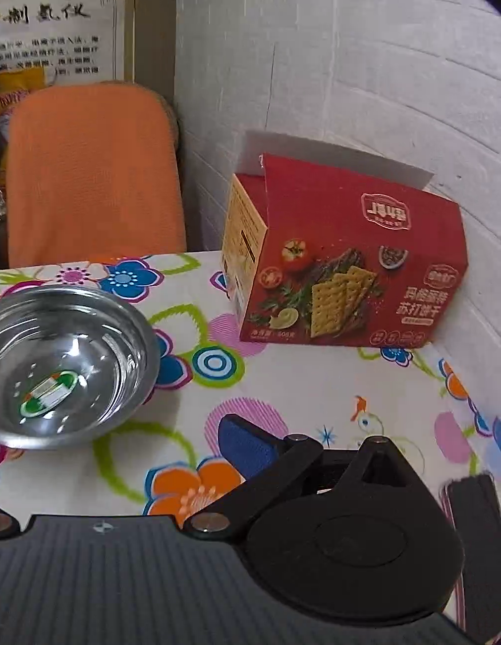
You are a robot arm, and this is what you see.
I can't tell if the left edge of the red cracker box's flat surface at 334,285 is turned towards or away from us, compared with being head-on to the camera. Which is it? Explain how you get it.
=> Normal (right, down, forward): (0.18, 0.65, -0.74)
Result: towards us
